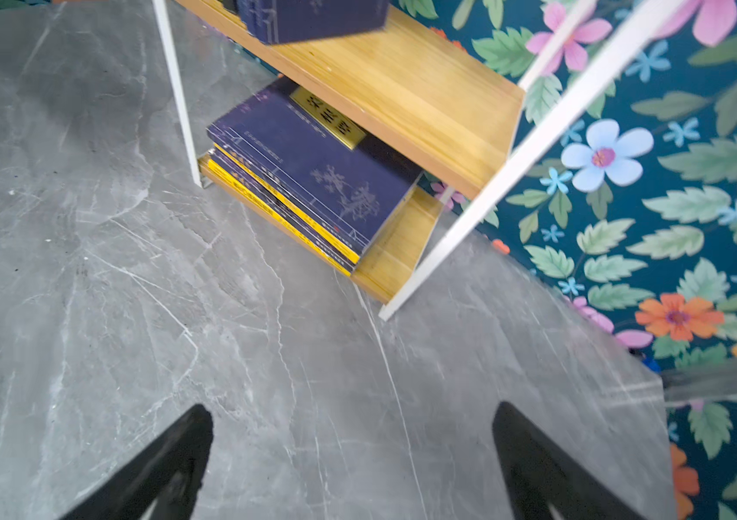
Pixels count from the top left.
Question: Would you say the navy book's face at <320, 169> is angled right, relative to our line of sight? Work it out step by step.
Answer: Normal (right, down, forward): (0.29, -0.39, -0.88)
Result: Yep.

